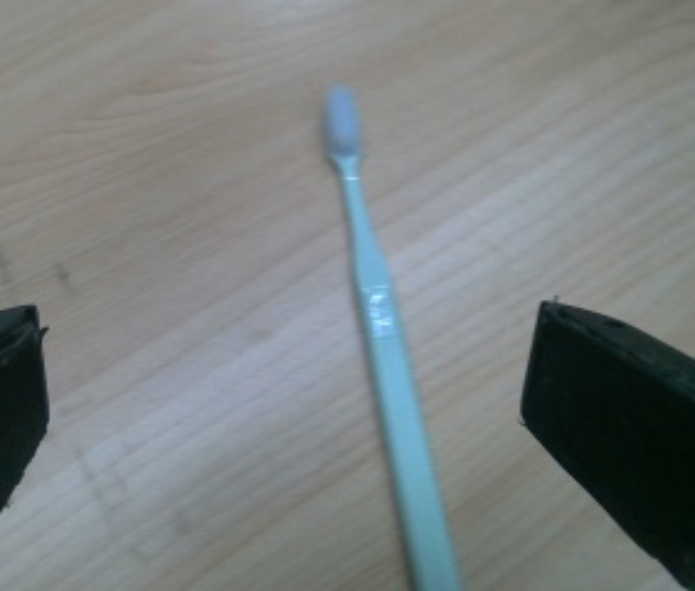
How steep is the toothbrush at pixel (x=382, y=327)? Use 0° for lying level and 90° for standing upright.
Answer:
0°
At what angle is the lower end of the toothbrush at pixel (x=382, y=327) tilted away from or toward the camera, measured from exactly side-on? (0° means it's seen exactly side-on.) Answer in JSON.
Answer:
{"direction": "toward", "degrees": 19}
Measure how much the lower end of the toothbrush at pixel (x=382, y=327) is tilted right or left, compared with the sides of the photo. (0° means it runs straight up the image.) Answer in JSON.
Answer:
{"direction": "right", "degrees": 12}
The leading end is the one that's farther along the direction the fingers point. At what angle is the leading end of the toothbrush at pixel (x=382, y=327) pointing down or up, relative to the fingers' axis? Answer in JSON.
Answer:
{"direction": "up", "degrees": 51}
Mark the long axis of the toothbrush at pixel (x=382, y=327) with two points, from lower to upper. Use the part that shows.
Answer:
(x=436, y=590) and (x=331, y=88)
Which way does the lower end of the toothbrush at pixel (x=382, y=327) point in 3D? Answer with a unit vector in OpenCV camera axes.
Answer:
x=0.17, y=0.93, z=-0.33
